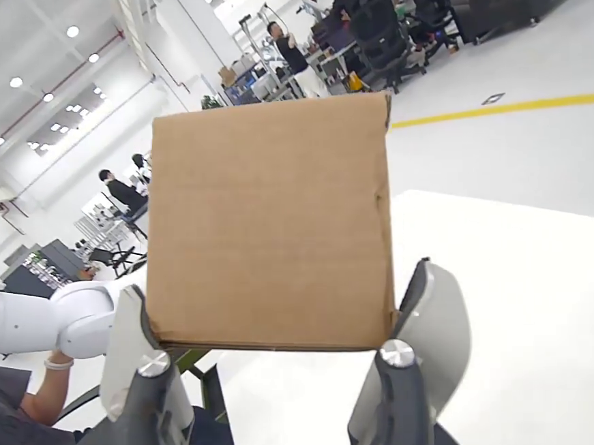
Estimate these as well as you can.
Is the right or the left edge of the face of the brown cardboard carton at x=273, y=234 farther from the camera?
The left edge
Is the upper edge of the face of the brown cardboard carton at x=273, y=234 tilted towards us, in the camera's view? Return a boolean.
False
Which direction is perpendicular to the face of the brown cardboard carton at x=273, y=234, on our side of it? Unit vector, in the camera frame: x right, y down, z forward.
x=-0.07, y=-0.25, z=-0.97
